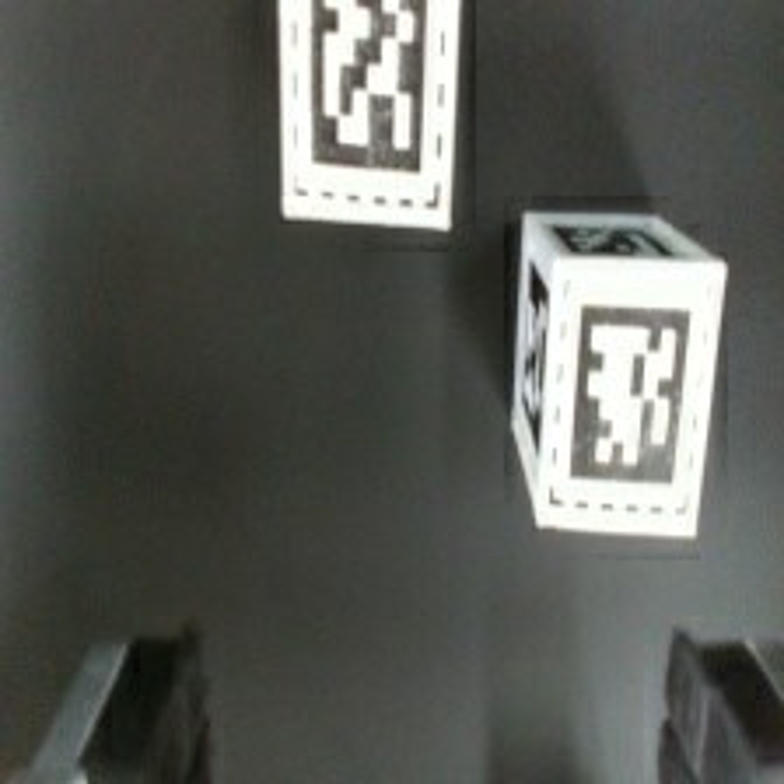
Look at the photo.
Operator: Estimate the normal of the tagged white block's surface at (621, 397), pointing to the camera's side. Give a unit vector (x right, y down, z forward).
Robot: x=-0.04, y=0.32, z=-0.95
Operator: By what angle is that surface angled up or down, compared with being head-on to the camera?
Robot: 20° down
